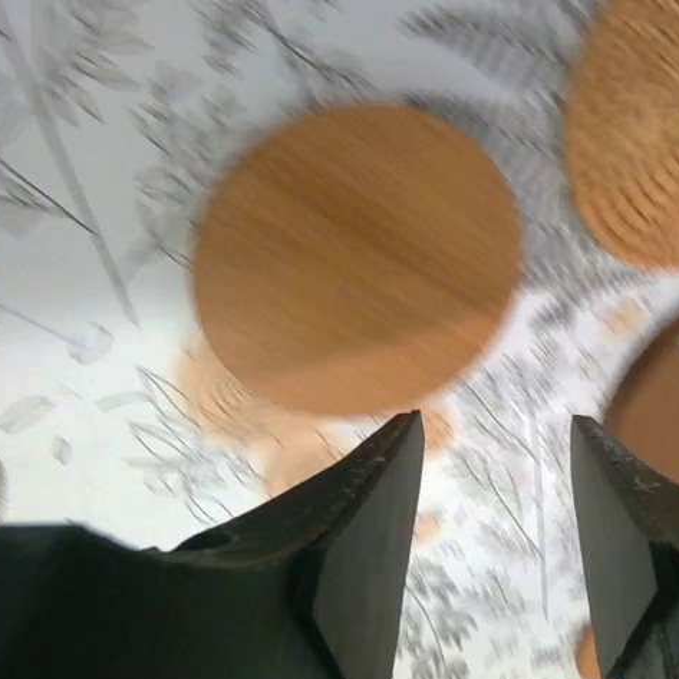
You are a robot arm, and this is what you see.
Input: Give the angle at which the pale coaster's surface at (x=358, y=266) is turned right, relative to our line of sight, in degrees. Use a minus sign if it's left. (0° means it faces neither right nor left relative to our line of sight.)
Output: 12
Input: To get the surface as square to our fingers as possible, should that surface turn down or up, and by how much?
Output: turn it 20 degrees down
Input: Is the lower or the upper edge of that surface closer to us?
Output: upper
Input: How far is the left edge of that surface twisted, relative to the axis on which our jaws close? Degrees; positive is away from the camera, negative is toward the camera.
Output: -23
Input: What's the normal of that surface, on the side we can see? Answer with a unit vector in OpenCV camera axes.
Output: (0.17, 0.45, -0.88)
